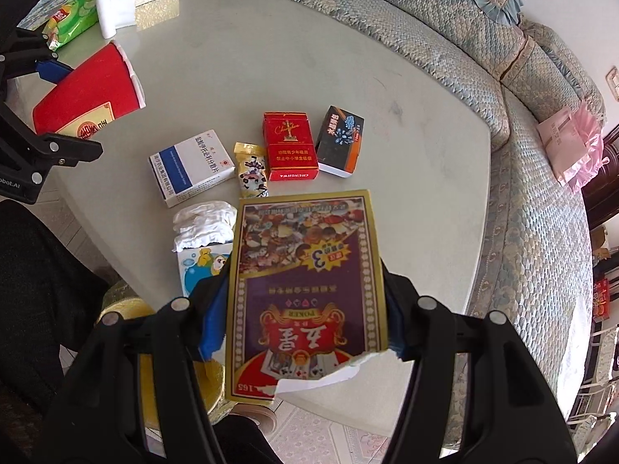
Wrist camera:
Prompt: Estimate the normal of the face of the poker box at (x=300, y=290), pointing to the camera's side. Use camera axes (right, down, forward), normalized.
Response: (-0.15, -0.43, -0.89)

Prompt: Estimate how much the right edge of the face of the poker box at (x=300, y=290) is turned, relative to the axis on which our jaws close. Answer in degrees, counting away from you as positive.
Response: -9

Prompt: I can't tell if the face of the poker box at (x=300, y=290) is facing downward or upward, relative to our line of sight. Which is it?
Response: Up.

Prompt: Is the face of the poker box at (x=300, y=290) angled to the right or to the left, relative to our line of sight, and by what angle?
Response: Left by 11 degrees.

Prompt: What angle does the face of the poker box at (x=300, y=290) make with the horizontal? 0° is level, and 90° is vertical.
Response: 25 degrees.

